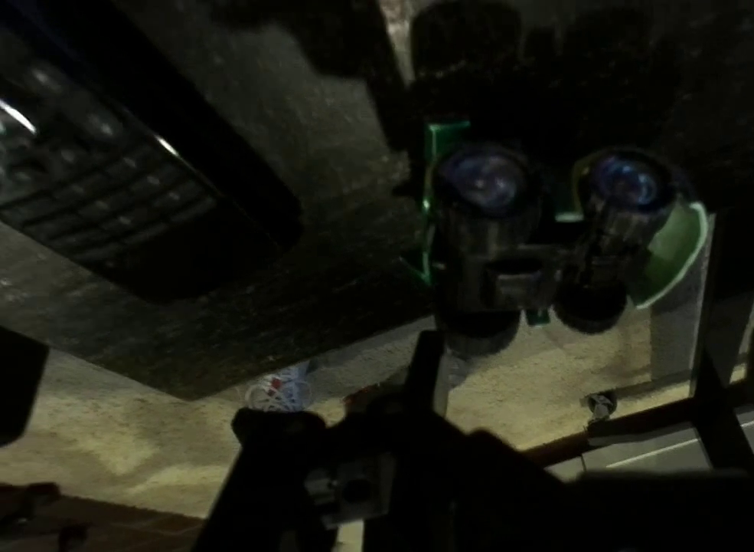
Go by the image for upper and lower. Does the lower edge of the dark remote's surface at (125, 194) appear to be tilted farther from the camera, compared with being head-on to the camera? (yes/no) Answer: yes
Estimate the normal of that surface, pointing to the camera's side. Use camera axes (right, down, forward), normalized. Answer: [0.13, 0.79, -0.61]
